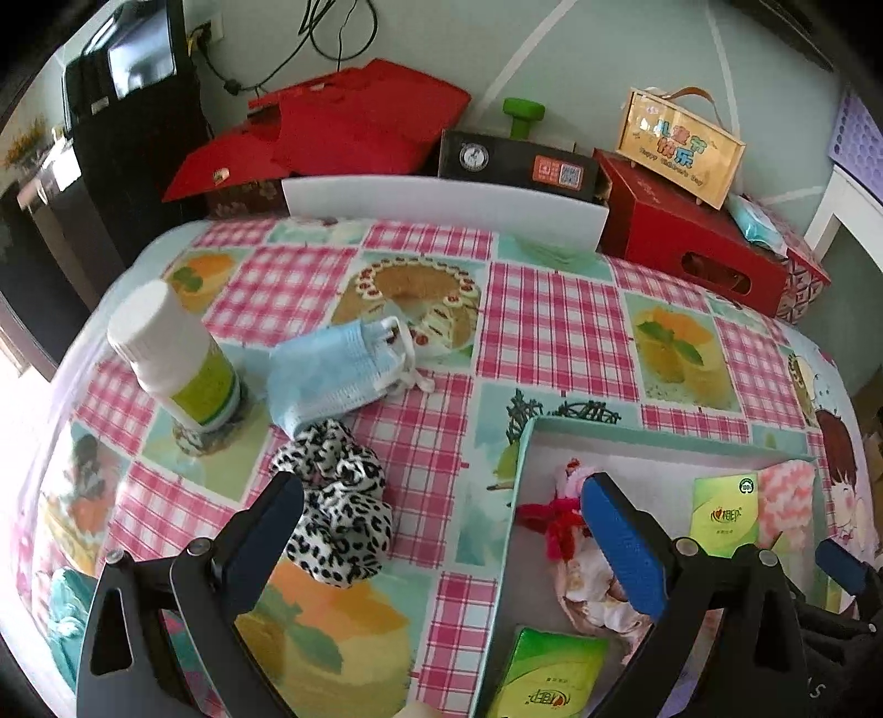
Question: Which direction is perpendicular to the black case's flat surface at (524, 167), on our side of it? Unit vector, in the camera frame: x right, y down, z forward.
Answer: [-0.04, 0.54, -0.84]

